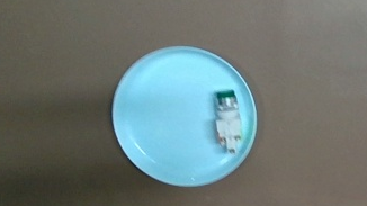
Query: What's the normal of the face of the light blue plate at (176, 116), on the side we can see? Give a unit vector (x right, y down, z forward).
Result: x=-0.17, y=0.18, z=-0.97
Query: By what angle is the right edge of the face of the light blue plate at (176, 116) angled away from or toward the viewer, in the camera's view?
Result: 11 deg toward
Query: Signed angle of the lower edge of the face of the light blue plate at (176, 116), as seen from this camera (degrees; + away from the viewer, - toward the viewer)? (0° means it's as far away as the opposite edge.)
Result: 13
